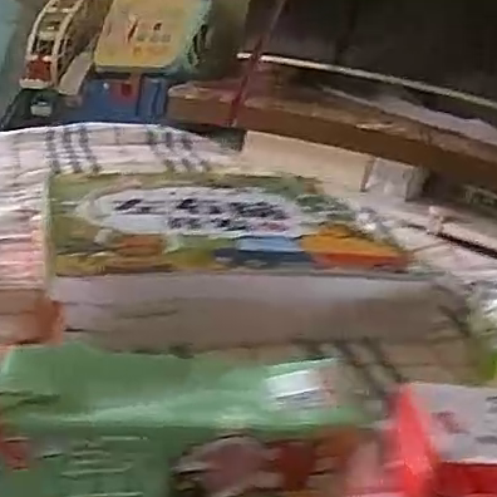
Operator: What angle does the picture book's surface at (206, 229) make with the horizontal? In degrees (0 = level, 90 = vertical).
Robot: 3 degrees
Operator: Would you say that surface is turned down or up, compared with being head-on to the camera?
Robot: up
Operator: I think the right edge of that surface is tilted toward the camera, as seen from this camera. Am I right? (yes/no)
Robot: no
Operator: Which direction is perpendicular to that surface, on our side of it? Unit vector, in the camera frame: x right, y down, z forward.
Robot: [0.16, -0.94, -0.30]
